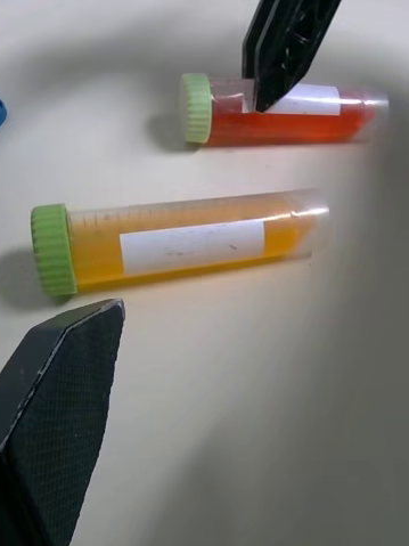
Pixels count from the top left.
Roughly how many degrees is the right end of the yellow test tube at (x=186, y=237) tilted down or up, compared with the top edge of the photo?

8° up

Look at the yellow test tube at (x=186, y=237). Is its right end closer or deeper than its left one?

deeper

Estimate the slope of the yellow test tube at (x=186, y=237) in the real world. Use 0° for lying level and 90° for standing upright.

0°

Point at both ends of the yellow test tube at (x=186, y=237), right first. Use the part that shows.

(x=329, y=216) and (x=35, y=259)

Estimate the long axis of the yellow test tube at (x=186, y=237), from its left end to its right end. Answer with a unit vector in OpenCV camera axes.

[0.96, -0.17, 0.21]

